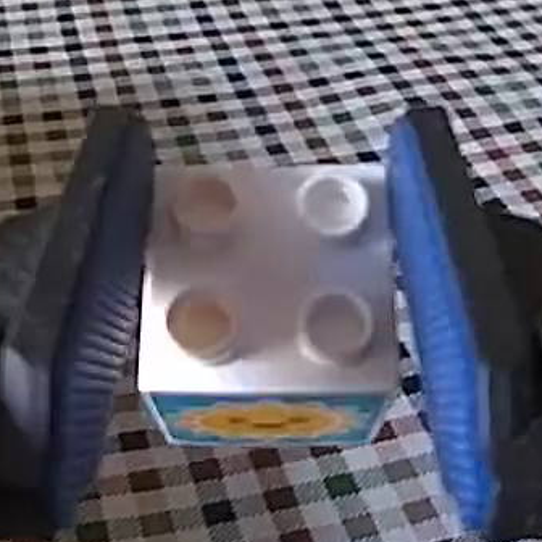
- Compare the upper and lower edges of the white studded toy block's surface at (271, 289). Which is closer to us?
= lower
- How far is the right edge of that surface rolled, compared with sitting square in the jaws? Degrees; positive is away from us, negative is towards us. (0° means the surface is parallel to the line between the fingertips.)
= 2
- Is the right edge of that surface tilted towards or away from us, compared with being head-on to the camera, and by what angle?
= 3° away
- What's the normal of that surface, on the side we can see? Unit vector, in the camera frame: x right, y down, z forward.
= [0.05, -0.20, -0.98]
